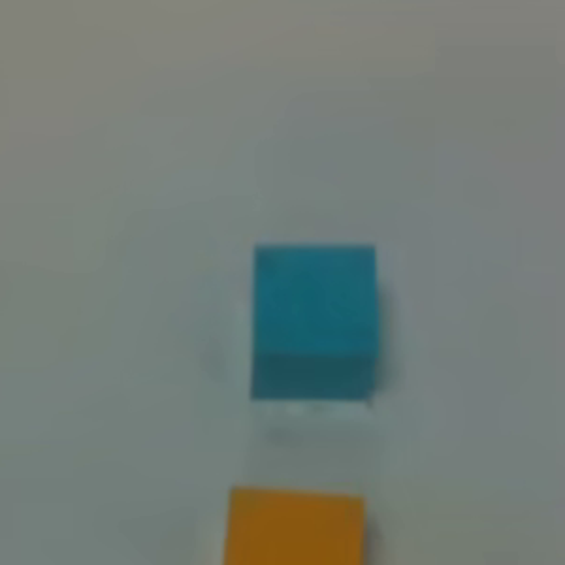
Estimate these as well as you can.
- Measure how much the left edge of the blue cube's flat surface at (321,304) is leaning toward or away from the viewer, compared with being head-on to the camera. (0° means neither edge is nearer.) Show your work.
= Normal (right, down, forward): (0.08, -0.52, -0.85)
Result: 7 degrees toward
